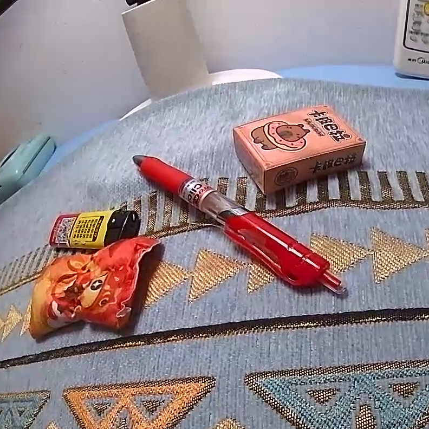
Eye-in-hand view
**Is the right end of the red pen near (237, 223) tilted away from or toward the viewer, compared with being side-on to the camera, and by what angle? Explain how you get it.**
Ends: right (340, 297); left (134, 155)
Axis, left to right (right, down, forward): x=0.60, y=0.43, z=-0.67
Result: Toward by 45°

